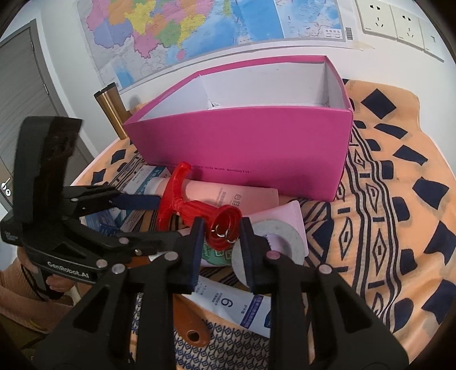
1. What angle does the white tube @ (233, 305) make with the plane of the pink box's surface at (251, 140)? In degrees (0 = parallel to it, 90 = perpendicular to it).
1°.
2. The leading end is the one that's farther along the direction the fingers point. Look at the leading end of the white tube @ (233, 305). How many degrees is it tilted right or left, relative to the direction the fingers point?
63° left.
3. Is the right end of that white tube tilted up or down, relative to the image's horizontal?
Down.
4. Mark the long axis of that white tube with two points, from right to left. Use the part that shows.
(277, 320) and (191, 286)
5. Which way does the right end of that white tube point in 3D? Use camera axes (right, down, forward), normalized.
x=0.90, y=0.25, z=-0.35
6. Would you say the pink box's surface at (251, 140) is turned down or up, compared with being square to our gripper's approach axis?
Down.
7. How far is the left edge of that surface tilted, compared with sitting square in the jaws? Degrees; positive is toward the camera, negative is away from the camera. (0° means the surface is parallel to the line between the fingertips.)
-25
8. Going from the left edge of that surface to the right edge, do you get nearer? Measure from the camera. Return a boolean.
True
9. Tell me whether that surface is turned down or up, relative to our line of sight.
Down.
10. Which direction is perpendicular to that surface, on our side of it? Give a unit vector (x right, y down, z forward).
x=-0.40, y=0.74, z=-0.53
